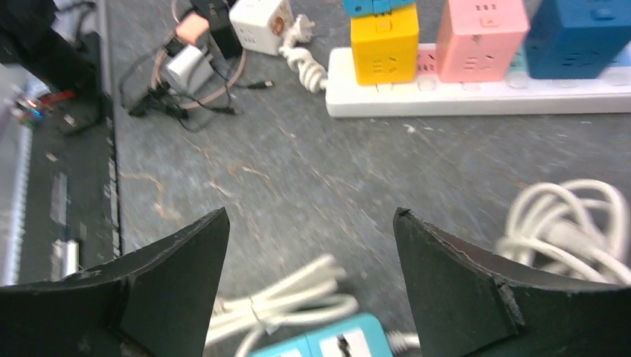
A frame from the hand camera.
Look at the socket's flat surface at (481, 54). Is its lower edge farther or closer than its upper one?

farther

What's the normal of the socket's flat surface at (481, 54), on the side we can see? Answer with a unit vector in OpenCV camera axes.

x=-0.08, y=0.90, z=-0.43

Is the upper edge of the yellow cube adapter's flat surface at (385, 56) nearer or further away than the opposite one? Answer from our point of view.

nearer

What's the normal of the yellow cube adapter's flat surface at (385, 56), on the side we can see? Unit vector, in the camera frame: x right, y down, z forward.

x=-0.04, y=0.90, z=-0.43

